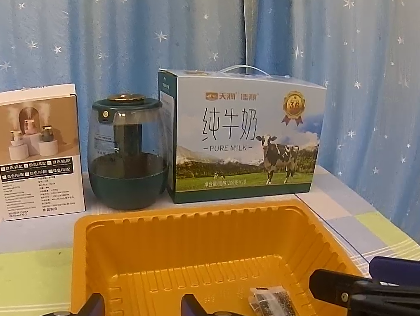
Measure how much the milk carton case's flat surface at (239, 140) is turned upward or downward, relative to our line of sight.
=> Downward by 18 deg
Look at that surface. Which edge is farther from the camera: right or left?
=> The right edge
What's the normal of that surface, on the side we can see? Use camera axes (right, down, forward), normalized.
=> [0.35, 0.32, -0.88]
